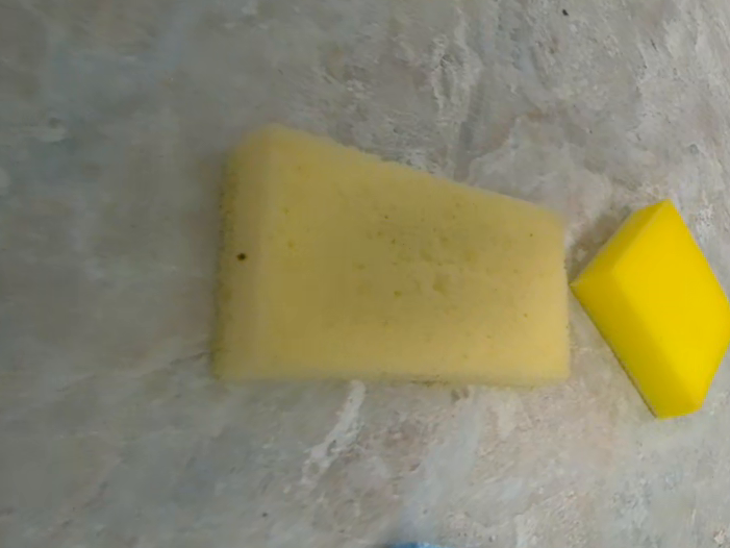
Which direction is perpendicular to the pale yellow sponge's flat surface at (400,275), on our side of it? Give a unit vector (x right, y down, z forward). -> [0.54, -0.21, -0.81]
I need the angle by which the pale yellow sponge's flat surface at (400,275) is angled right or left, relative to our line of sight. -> right by 35 degrees
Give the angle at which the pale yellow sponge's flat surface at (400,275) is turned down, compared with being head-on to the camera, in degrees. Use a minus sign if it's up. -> -15
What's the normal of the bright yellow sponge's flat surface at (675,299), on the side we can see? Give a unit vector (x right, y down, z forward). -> [0.50, -0.24, -0.83]
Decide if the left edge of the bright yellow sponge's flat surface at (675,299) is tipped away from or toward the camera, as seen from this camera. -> toward
